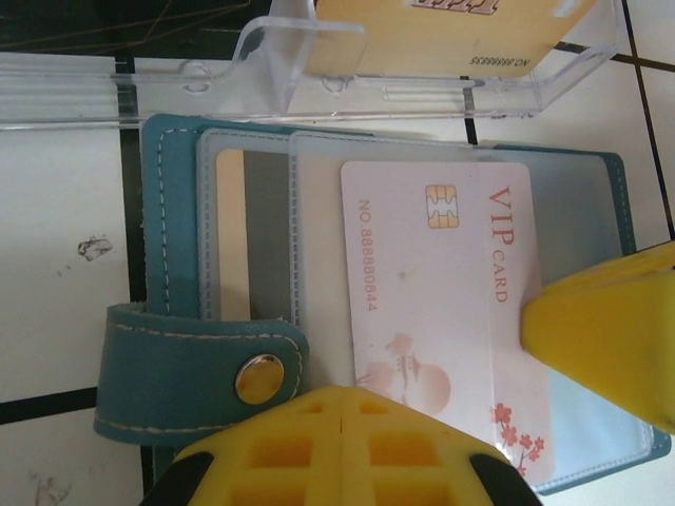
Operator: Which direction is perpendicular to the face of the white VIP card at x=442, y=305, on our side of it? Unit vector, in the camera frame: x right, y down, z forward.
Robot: (0.35, -0.11, -0.93)
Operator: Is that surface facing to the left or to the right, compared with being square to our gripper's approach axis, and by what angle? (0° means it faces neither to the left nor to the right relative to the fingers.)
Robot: to the right by 24 deg
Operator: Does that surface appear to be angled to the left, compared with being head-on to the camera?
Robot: no
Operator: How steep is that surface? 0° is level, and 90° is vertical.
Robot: 4 deg
